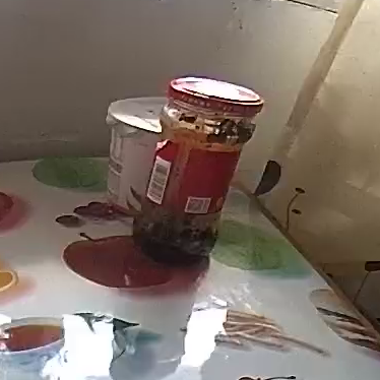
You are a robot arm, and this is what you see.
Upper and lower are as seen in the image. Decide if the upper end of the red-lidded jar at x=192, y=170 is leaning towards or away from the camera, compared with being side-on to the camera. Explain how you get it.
Ends: upper x=220, y=80; lower x=167, y=262
Axis, lower to upper (right, down, forward): [0.22, -0.91, -0.34]
Result: towards
